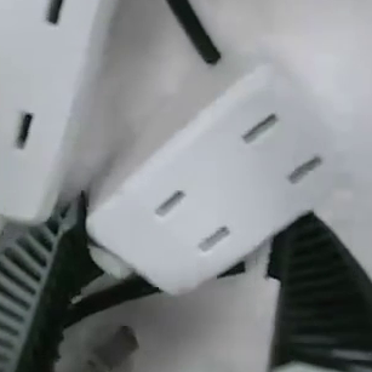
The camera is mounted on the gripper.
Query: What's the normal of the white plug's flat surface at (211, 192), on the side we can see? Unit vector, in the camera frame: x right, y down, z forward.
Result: (0.11, 0.52, -0.85)
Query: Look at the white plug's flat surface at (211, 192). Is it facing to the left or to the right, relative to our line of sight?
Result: right
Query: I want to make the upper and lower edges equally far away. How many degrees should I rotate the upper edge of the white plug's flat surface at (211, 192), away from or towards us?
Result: turn it 32° away from us
